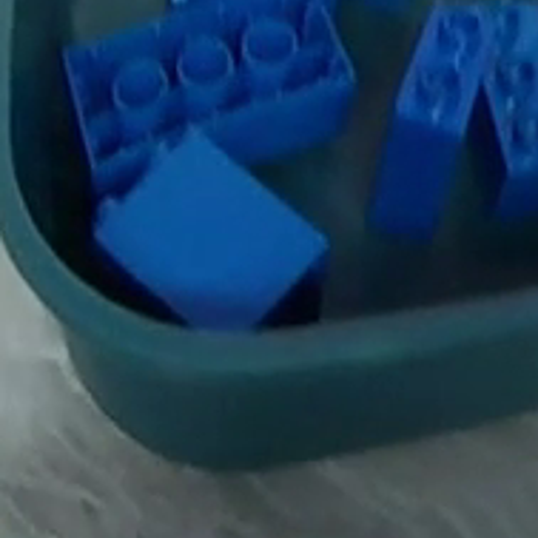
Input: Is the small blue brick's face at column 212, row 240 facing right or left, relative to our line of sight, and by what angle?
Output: 0°.
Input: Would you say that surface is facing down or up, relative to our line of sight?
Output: Up.
